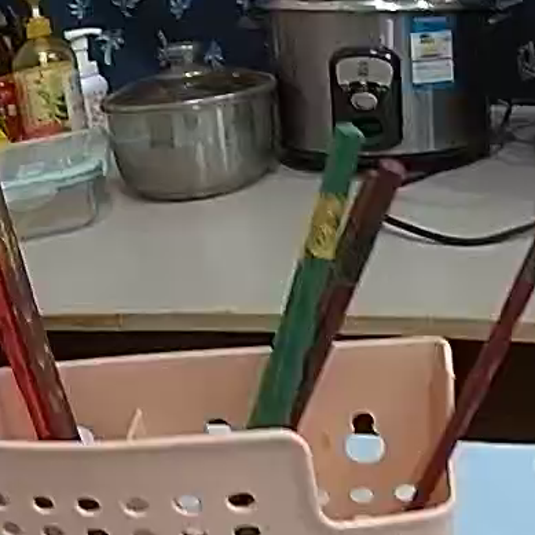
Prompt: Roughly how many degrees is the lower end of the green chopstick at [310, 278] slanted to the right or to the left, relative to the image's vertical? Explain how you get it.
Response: Ends: lower [266, 433]; upper [354, 125]
Result: 16° left.

